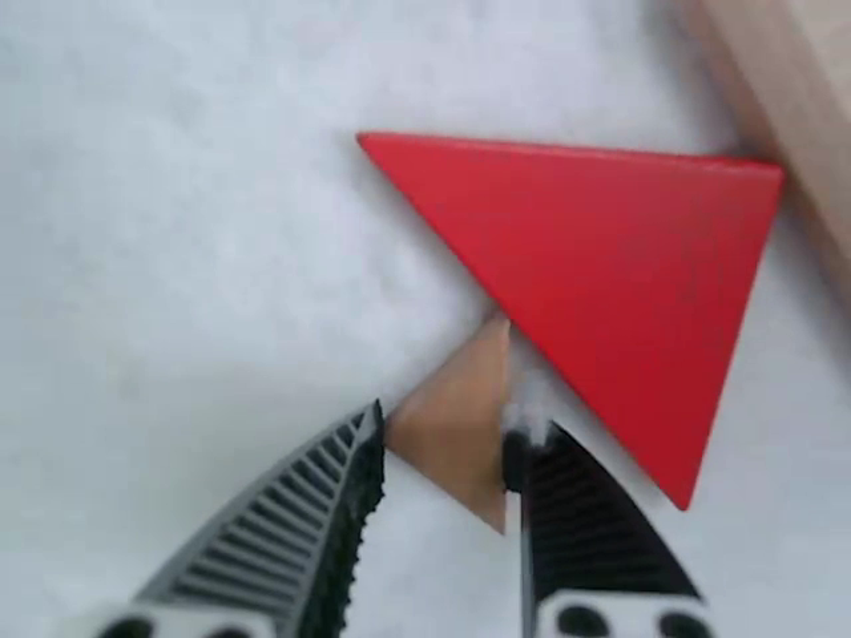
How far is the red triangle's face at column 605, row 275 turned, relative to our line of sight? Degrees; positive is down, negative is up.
18
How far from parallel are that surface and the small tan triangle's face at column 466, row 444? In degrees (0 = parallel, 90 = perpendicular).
6°
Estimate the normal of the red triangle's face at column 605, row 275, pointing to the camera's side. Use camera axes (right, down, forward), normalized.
x=-0.04, y=0.36, z=-0.93
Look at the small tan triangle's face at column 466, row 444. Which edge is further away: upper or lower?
Lower
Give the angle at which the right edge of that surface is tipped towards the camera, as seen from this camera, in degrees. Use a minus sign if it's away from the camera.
2
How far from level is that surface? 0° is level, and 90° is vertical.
6°
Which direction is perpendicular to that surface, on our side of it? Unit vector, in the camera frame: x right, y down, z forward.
x=-0.09, y=0.28, z=-0.96
